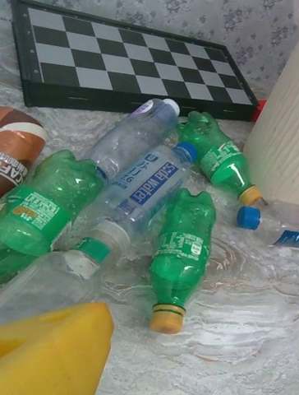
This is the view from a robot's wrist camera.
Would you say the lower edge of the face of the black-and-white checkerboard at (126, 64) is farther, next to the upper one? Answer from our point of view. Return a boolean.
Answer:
false
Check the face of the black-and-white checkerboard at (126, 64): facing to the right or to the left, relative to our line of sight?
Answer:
to the right
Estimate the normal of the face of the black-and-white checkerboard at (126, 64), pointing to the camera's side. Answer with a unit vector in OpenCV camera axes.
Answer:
[0.21, -0.57, -0.79]
